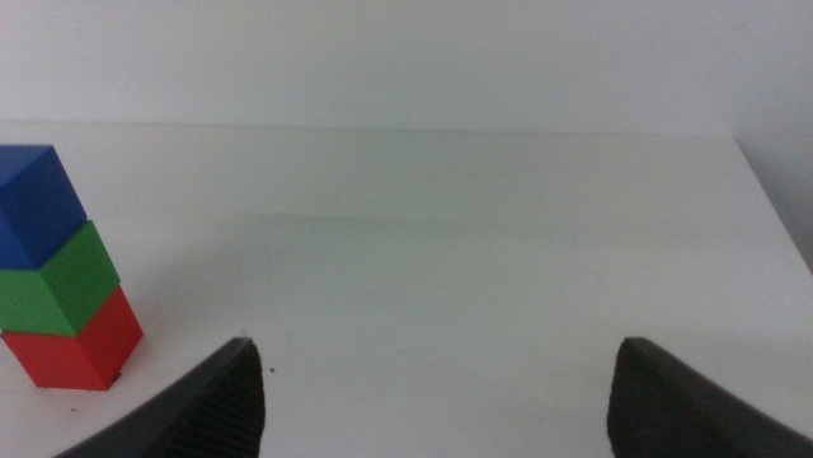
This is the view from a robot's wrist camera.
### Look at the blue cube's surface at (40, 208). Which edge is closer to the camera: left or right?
left

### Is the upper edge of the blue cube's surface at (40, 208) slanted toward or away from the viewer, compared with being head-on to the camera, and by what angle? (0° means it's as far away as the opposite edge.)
toward by 8 deg

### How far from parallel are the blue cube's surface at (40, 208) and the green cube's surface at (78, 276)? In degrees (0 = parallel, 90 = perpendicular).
3 deg

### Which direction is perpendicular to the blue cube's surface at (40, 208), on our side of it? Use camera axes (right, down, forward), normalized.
(0.98, 0.10, -0.16)

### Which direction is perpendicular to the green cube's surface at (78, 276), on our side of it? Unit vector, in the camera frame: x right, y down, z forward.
(0.97, 0.12, -0.20)

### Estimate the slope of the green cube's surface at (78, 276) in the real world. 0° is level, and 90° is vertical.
89 deg

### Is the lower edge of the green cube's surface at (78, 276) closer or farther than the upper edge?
farther

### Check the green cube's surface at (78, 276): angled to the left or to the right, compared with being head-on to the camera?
right

